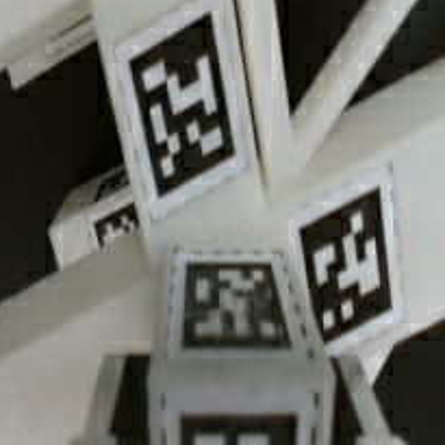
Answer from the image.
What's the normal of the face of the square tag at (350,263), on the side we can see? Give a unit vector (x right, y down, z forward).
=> (0.08, 0.30, -0.95)
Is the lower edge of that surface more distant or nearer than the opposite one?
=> More distant
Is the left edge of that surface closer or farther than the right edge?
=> Closer
